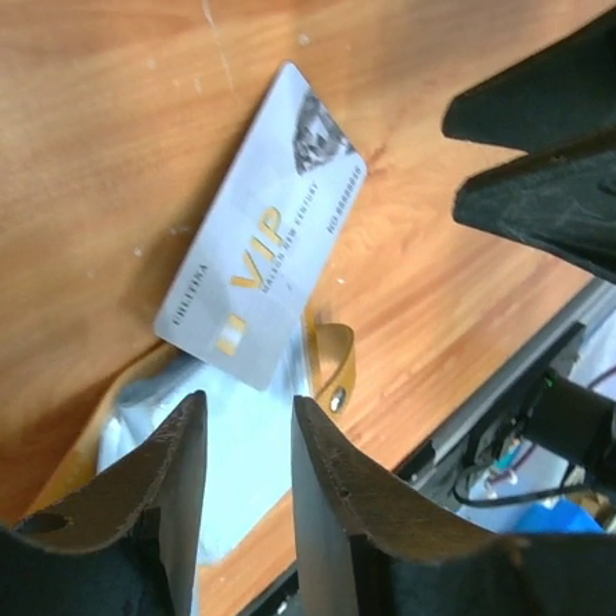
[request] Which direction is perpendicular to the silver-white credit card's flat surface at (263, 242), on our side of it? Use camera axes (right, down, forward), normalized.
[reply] [0.76, 0.21, -0.61]
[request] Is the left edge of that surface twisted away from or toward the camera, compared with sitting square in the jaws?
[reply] toward the camera
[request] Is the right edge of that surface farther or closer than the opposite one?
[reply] farther
